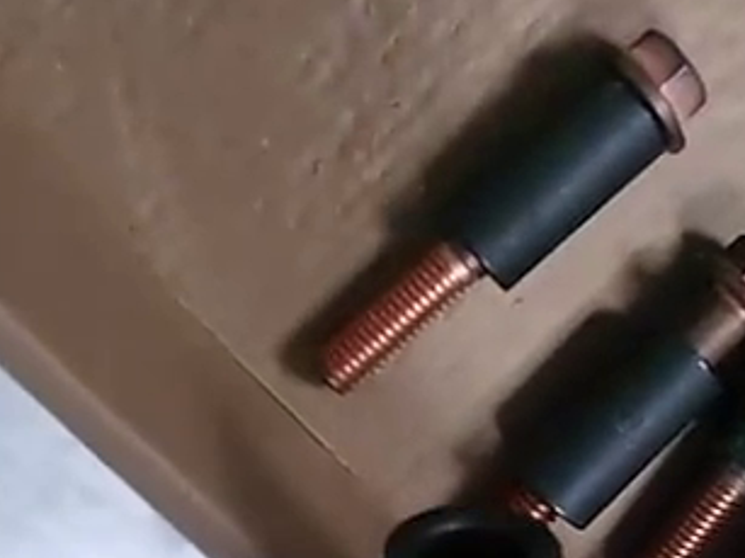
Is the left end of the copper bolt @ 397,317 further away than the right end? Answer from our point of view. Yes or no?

Yes.

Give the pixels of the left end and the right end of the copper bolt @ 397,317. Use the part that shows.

325,381 and 469,252

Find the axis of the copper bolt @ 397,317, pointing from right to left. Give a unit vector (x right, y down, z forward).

[-0.73, 0.66, 0.15]

